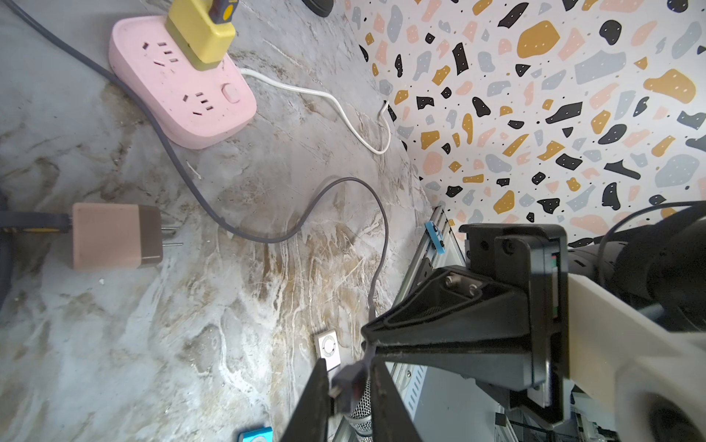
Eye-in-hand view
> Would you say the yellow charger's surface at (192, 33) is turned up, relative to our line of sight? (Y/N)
N
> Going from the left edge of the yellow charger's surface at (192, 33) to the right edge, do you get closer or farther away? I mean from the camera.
Closer.
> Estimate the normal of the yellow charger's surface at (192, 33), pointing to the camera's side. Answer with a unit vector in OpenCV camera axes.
[-0.40, 0.57, -0.72]
